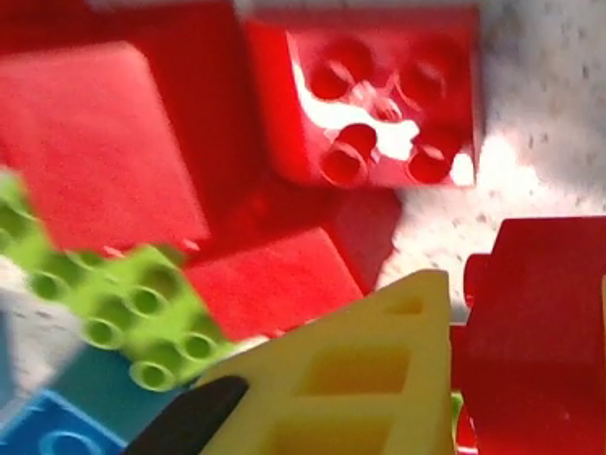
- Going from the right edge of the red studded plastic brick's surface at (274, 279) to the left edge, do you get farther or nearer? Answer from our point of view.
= farther
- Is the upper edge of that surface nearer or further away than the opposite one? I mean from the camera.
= nearer
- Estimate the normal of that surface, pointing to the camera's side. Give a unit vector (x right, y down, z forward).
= (-0.28, 0.57, -0.77)
